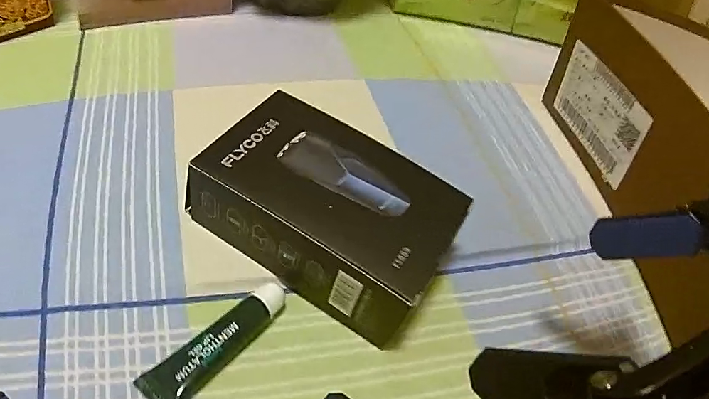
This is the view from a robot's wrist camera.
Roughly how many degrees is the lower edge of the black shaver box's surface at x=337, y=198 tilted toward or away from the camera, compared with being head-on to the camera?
toward by 42°
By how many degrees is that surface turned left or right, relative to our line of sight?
right by 14°
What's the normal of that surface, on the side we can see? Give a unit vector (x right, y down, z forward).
[0.21, -0.65, -0.73]
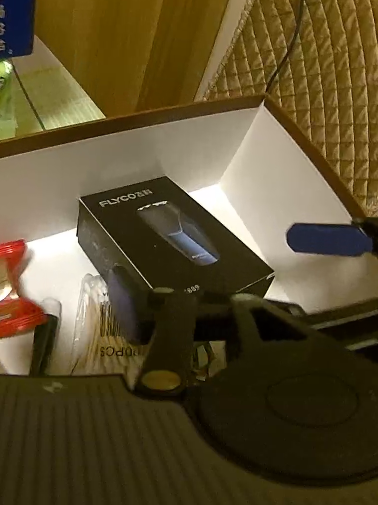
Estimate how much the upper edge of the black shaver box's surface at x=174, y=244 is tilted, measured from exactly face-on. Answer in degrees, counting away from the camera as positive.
48
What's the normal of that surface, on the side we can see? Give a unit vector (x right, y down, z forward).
[0.17, -0.73, -0.67]
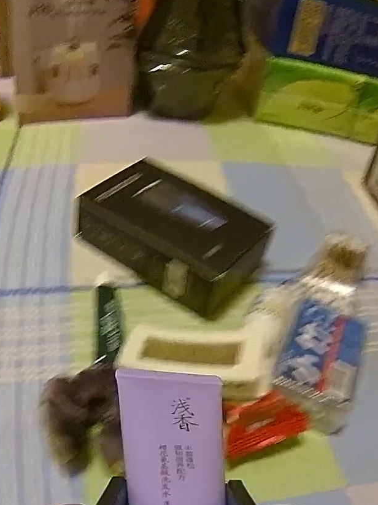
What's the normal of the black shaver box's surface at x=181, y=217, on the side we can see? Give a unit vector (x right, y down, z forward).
[0.12, -0.73, -0.67]
